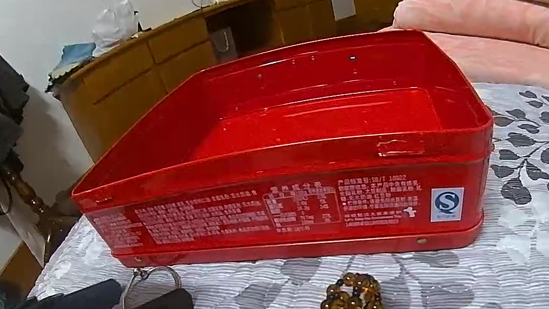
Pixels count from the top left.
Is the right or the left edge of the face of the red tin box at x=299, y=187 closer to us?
Right

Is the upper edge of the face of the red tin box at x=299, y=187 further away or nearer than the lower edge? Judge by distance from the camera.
Nearer

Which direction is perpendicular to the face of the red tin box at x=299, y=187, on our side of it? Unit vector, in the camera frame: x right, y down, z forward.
(-0.22, 0.52, -0.83)

